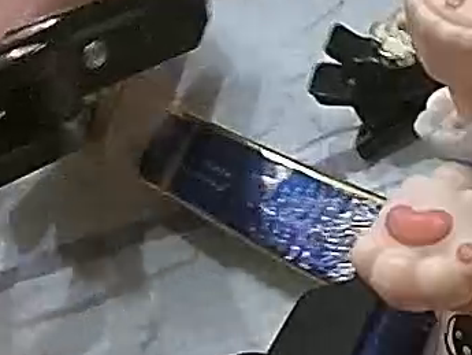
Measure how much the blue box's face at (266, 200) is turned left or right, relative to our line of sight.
38 deg left.
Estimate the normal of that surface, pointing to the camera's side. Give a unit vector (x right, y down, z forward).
[-0.60, -0.39, -0.70]
